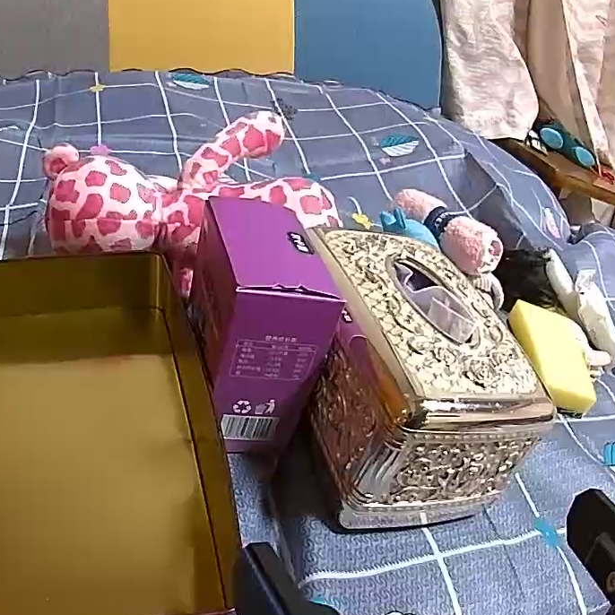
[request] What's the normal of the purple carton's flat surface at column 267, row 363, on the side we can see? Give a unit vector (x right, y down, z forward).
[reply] x=0.27, y=0.57, z=-0.77
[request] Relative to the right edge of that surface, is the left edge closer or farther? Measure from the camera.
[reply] closer
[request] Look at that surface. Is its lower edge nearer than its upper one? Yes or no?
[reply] no
